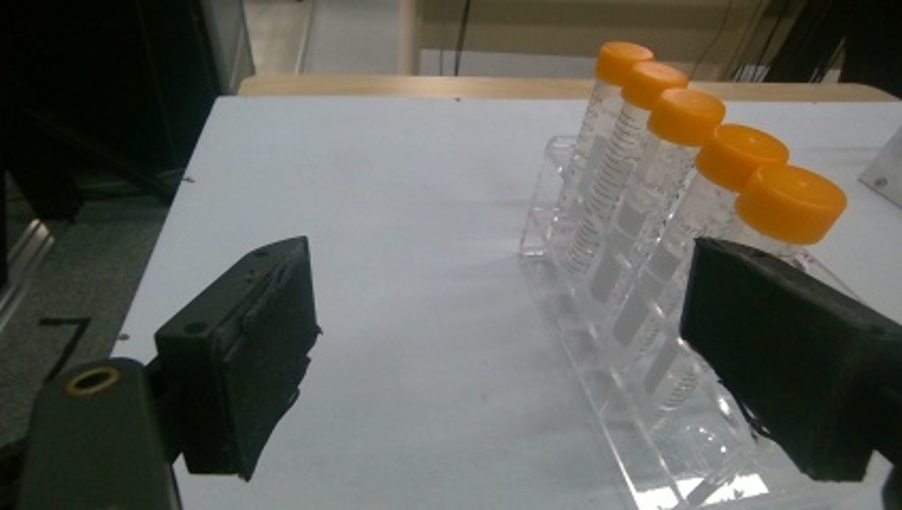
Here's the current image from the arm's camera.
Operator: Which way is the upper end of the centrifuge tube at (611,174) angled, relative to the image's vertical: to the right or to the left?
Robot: To the right.
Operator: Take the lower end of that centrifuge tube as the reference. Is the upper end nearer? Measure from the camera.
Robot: Yes.
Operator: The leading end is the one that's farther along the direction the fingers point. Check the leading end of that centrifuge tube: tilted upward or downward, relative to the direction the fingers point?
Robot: Downward.
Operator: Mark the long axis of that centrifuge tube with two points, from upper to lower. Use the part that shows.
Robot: (653,62) and (572,274)
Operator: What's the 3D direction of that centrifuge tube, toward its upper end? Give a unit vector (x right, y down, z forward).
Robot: [0.11, -0.75, -0.65]
